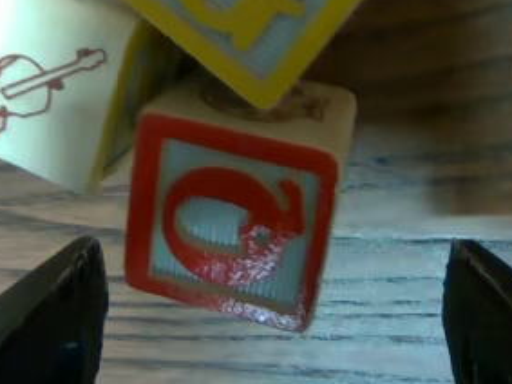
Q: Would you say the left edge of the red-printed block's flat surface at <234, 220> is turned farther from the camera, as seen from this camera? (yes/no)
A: Yes
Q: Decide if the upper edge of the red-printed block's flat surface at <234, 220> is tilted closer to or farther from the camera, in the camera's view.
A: Closer
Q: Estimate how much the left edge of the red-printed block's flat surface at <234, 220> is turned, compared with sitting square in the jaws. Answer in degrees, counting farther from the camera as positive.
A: 10
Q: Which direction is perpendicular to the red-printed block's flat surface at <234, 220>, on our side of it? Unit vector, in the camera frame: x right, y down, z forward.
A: [-0.21, 0.41, -0.89]
